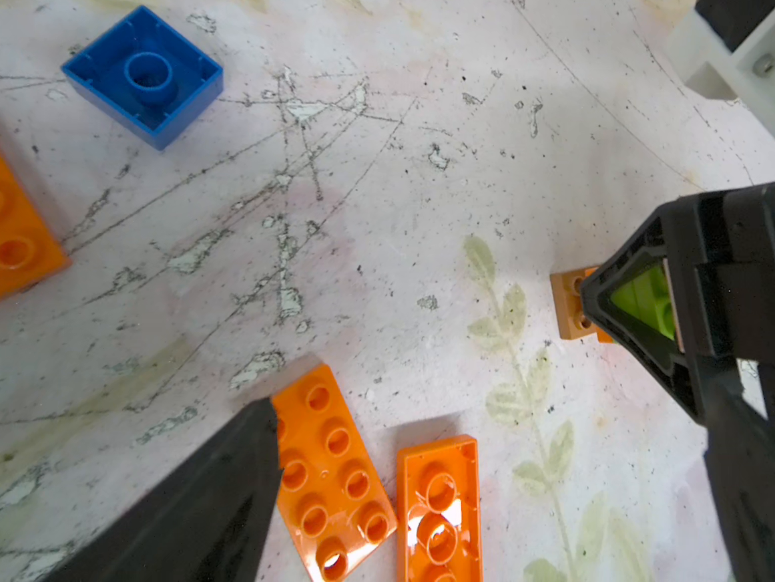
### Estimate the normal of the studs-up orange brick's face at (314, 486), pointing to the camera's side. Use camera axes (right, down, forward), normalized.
(0.31, -0.04, -0.95)

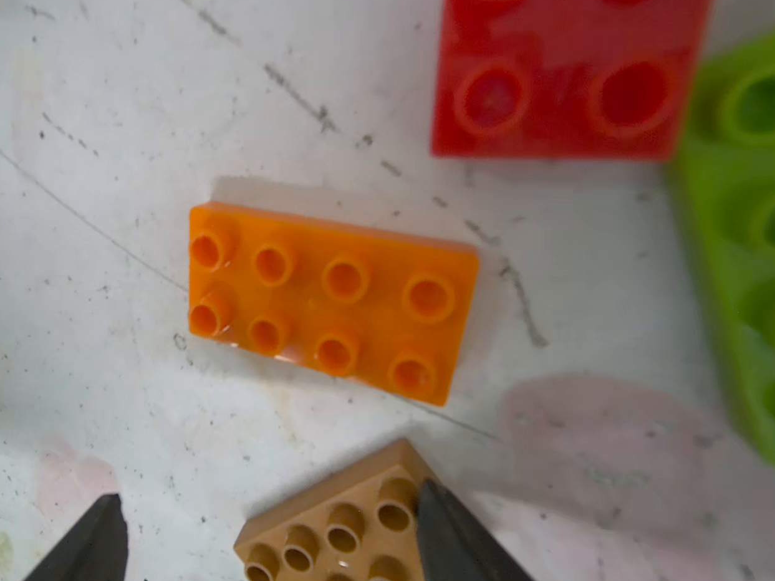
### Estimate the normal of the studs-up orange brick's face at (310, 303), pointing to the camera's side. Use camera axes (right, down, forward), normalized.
(-0.15, 0.29, -0.94)

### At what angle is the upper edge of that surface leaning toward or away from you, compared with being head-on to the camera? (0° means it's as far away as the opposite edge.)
Toward me by 20 deg

